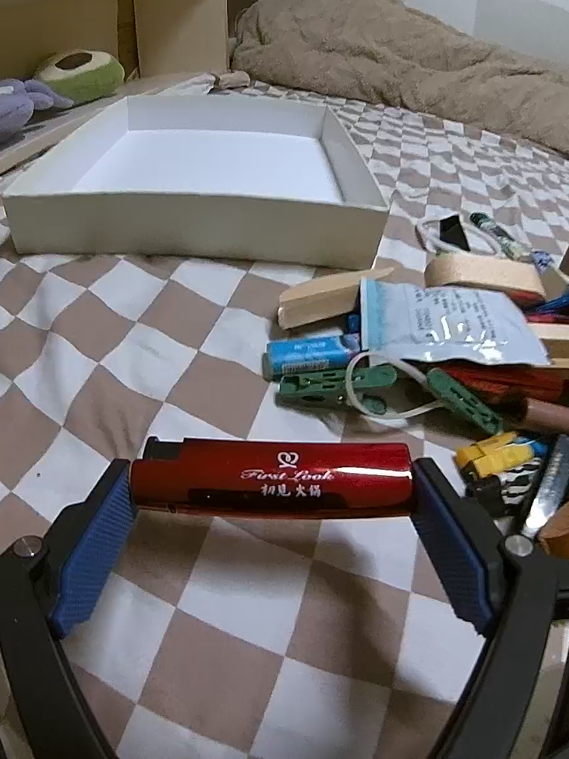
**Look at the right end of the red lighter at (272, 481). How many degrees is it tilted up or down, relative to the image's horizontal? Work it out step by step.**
Ends: right (416, 481); left (129, 471)
Result: down by 2 degrees

